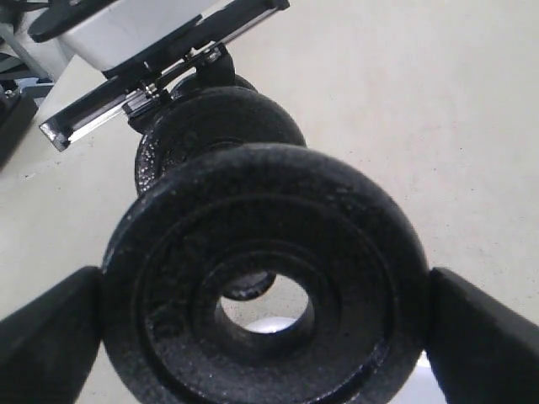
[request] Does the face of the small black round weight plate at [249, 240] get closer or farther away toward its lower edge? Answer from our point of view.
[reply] Farther away.
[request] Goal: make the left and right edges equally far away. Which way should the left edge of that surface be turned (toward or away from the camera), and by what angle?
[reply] 0 degrees.
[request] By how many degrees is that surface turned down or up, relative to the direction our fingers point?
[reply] Up by 8 degrees.
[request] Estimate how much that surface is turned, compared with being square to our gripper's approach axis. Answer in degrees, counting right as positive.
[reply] 2
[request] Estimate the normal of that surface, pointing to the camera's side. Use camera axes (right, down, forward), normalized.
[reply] x=0.05, y=0.25, z=-0.97
